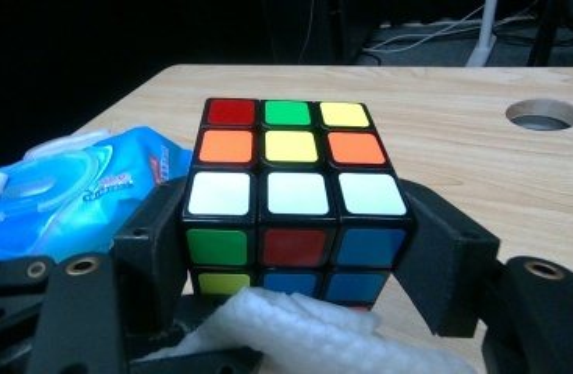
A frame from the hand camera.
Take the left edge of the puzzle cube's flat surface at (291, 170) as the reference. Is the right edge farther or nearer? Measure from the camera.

Farther.

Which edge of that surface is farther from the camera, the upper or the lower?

The upper edge.

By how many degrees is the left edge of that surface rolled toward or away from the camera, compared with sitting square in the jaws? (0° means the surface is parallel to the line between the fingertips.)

2 degrees toward the camera.

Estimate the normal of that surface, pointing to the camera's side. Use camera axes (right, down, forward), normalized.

[0.12, -0.65, -0.75]

